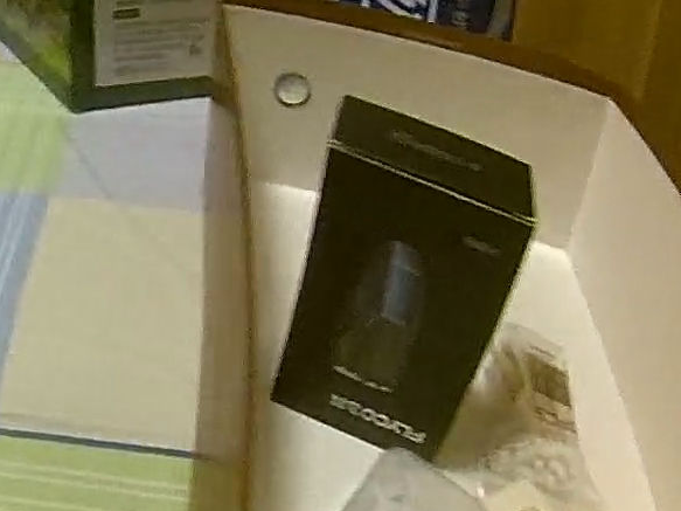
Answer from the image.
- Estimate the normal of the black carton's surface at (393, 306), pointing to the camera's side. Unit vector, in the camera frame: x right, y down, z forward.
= [-0.17, 0.55, -0.82]
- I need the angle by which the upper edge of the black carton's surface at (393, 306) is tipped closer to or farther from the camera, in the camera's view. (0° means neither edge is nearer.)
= Closer to the camera by 36°
